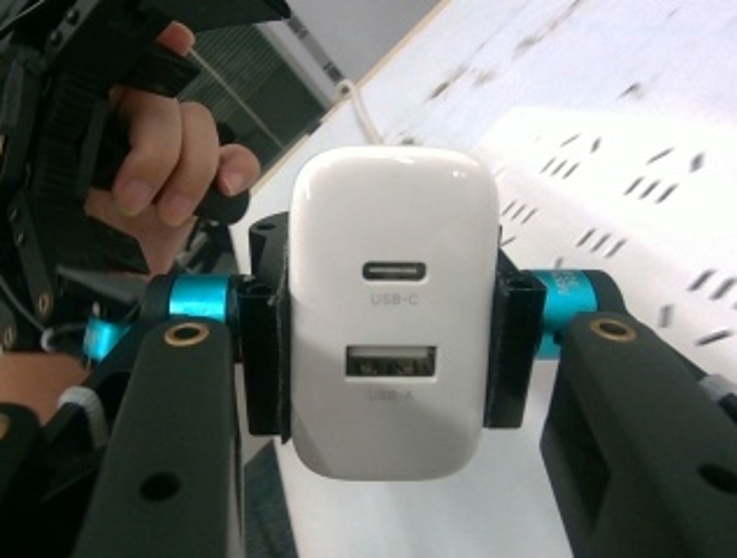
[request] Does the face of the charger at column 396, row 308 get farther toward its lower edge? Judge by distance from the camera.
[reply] yes
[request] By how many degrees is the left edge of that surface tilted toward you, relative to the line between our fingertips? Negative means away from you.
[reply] 1
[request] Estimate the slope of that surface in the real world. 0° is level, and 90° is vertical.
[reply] 70 degrees
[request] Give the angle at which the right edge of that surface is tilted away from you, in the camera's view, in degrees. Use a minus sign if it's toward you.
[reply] 9
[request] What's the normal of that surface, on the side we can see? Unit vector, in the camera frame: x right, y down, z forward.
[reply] (0.09, 0.23, -0.97)
